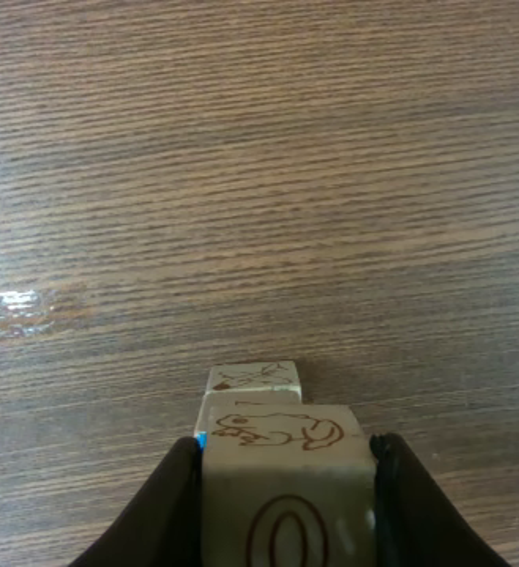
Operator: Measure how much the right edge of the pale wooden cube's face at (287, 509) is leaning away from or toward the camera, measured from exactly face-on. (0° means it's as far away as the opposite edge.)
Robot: Away by 4°
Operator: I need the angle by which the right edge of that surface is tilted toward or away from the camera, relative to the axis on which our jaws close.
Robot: Away by 4°
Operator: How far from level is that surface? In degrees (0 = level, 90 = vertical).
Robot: 11°
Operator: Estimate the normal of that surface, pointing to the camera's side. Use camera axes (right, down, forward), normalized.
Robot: [0.01, -0.08, -1.00]
